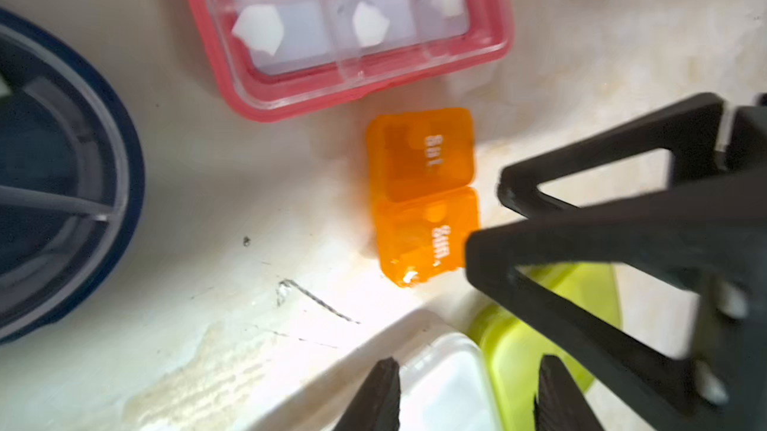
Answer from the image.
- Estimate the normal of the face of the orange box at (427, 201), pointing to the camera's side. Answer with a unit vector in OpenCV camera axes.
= (0.39, 0.11, -0.91)
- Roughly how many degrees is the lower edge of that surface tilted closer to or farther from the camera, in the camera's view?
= farther by 6°
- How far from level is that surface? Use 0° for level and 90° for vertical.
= 5°
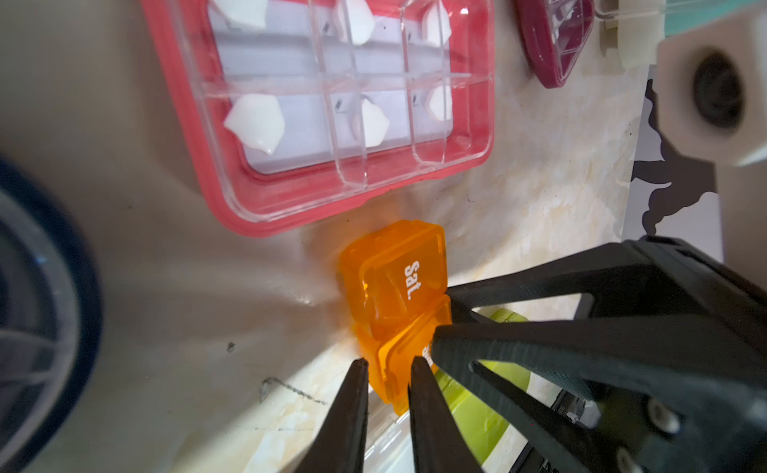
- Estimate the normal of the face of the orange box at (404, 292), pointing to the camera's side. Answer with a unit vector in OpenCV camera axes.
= (0.60, 0.13, -0.79)
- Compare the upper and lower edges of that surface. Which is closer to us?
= upper
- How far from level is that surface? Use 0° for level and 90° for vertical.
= 5°
